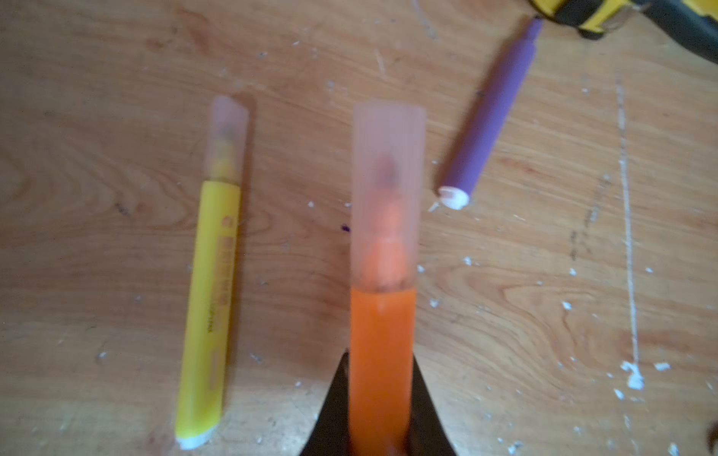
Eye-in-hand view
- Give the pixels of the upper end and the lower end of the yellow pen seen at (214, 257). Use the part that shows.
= (232, 99) and (193, 447)
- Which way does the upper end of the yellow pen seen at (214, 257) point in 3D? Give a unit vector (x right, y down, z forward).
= x=0.04, y=-0.99, z=0.10
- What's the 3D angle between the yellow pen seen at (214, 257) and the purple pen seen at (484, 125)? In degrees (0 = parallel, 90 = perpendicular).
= 27°
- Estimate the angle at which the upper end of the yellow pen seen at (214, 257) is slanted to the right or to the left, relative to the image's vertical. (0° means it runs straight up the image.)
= to the right by 6°
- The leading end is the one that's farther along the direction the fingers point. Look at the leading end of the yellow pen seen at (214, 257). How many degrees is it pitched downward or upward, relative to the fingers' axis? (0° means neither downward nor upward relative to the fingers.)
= upward by 56°
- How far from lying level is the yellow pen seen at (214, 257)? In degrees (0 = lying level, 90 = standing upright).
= 1°
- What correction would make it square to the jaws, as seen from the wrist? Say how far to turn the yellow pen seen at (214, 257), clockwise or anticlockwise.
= turn it anticlockwise by 3°
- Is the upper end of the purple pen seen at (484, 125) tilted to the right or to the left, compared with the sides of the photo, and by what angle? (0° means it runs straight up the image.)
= to the right by 25°
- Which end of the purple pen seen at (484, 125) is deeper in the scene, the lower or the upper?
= the upper end
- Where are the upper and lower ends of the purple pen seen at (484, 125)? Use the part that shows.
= (535, 17) and (445, 205)
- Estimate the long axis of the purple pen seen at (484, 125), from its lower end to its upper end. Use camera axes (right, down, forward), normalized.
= x=0.49, y=-0.86, z=0.15
